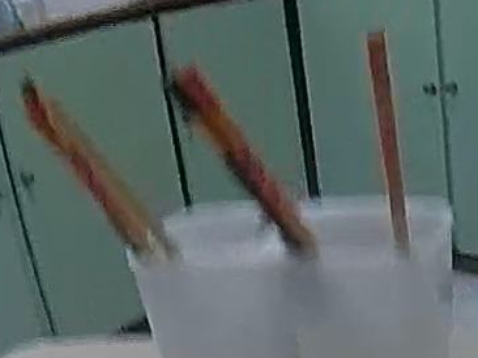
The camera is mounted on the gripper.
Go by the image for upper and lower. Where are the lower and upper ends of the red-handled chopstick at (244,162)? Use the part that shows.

(312,255) and (177,70)

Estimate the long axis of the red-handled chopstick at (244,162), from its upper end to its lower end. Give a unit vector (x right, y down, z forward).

(0.54, 0.72, 0.44)

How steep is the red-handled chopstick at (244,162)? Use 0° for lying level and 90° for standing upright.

61°

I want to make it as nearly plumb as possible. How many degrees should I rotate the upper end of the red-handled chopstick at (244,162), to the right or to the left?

turn it right by 25°

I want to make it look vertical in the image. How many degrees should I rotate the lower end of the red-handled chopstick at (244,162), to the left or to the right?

turn it left by 36°

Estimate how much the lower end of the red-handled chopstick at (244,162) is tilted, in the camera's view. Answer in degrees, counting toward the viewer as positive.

-26

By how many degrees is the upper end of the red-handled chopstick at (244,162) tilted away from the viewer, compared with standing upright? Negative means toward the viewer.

-17

